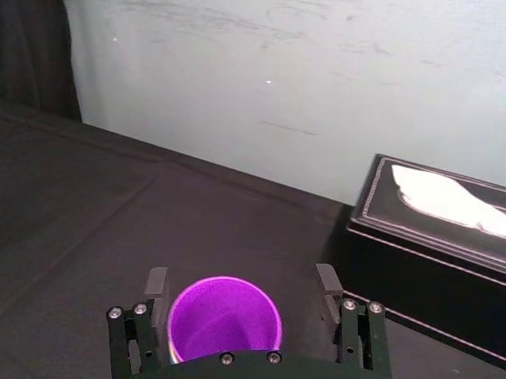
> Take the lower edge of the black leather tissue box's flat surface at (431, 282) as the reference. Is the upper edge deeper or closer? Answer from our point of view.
Closer.
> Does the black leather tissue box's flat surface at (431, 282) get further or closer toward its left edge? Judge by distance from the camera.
Further.
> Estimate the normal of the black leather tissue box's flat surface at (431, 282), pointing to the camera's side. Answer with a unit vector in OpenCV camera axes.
(-0.43, 0.53, -0.74)
